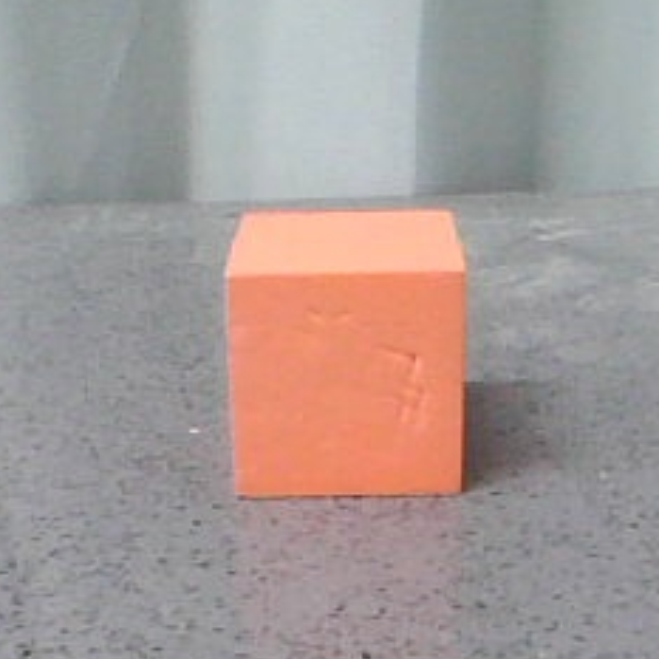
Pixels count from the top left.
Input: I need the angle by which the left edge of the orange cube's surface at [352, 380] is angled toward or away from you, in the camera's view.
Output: 0°
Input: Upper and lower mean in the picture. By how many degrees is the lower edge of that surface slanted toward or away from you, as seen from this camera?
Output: 21° away from me
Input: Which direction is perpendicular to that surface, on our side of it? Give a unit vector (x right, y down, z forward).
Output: (-0.01, 0.33, -0.95)
